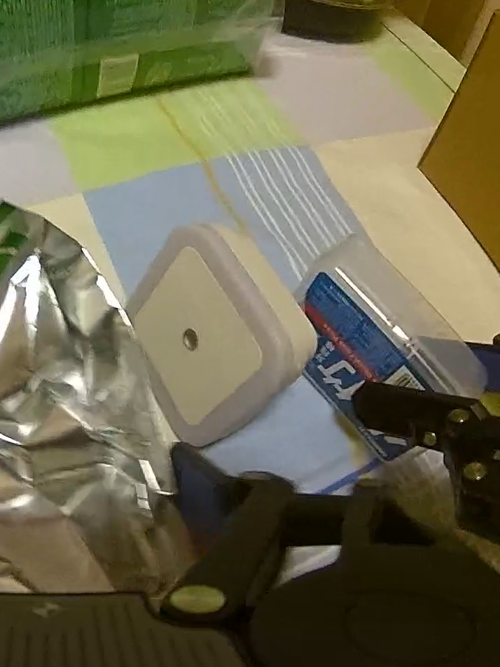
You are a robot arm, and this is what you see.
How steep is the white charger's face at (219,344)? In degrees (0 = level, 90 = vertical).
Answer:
69 deg
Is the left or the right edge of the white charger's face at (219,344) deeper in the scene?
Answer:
the left edge
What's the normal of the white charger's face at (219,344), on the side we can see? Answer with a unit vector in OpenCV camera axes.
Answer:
(-0.62, 0.17, -0.77)
